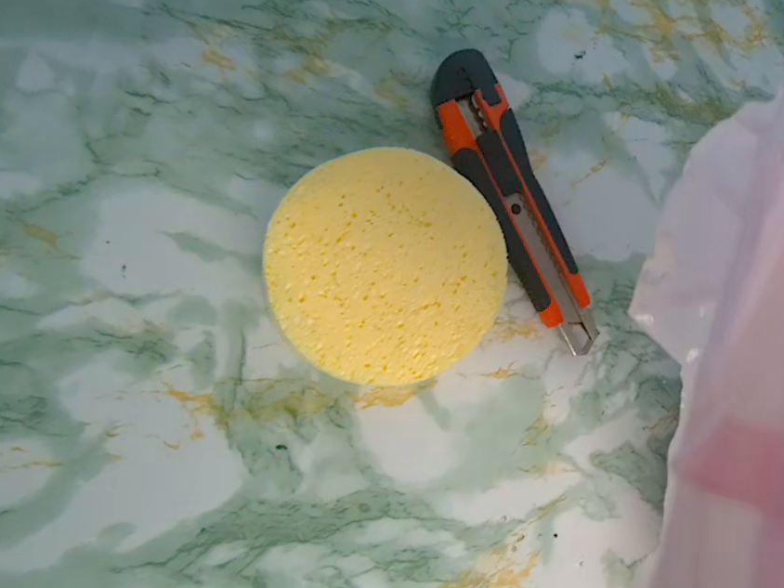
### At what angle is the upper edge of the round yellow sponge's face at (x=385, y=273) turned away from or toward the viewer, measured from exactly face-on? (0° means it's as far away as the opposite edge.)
8 deg away

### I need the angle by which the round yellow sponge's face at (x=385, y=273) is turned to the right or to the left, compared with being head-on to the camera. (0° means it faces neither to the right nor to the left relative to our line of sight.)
7 deg right

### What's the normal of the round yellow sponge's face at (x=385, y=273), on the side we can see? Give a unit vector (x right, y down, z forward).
[0.13, -0.11, -0.99]

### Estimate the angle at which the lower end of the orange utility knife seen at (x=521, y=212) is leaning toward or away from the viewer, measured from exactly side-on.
1 deg away

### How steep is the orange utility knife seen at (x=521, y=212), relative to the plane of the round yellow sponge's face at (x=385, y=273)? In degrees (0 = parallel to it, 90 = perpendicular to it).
4 deg

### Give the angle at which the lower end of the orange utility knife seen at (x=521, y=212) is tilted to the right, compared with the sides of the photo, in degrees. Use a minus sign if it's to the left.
25

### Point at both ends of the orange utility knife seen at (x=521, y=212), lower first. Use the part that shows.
(x=587, y=352) and (x=448, y=56)

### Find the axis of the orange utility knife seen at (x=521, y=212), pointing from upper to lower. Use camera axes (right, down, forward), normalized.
[0.46, 0.89, 0.04]

